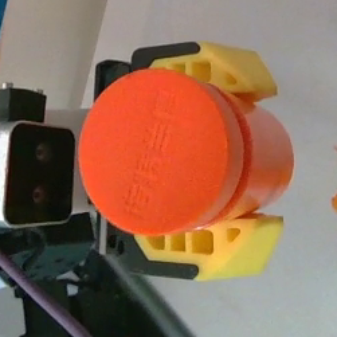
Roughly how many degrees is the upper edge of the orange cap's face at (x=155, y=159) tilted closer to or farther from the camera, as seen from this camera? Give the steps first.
Normal (right, down, forward): [-0.31, -0.07, -0.95]
Result: 6° farther
